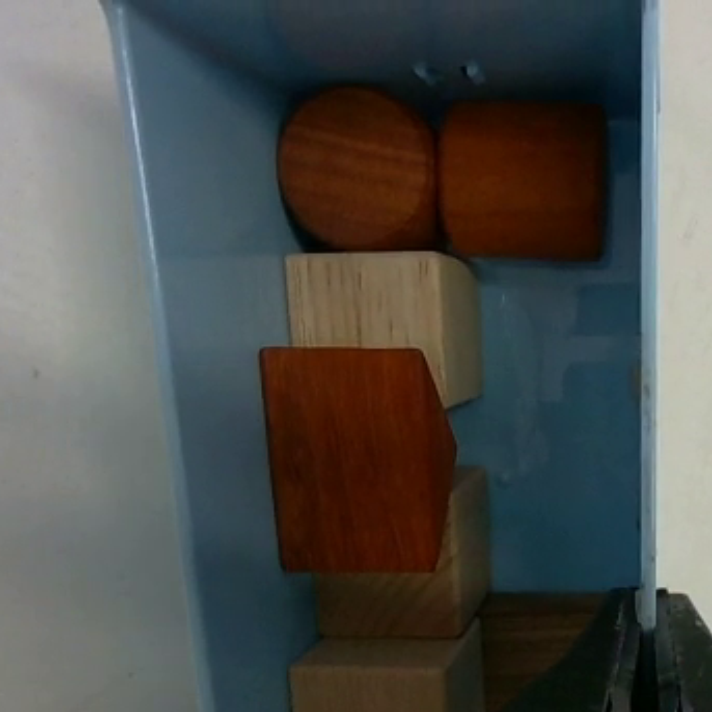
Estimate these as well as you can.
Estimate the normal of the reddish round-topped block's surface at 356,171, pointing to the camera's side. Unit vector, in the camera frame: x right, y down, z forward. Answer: x=-0.30, y=-0.05, z=-0.95
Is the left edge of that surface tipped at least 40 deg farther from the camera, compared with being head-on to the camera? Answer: no
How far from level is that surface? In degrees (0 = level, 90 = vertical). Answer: 44 deg
